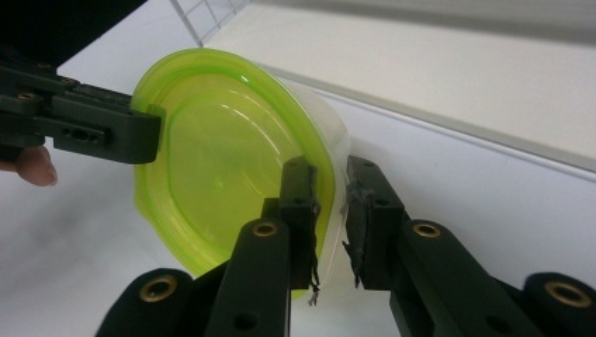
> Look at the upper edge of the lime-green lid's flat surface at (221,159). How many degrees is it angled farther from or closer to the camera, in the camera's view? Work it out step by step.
Normal (right, down, forward): (-0.24, 0.14, -0.96)
Result: 7 degrees closer to the camera.
